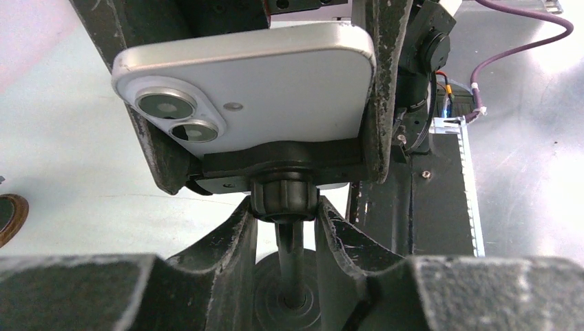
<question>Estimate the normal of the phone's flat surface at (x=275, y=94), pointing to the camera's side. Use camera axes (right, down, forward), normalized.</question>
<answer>x=0.06, y=0.92, z=-0.38</answer>
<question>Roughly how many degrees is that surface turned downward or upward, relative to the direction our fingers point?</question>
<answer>down by 18 degrees</answer>
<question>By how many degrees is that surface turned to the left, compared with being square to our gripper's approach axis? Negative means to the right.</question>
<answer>-4</answer>
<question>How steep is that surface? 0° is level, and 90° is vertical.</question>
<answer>75 degrees</answer>
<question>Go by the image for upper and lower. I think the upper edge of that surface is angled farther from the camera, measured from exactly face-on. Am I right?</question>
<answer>no</answer>
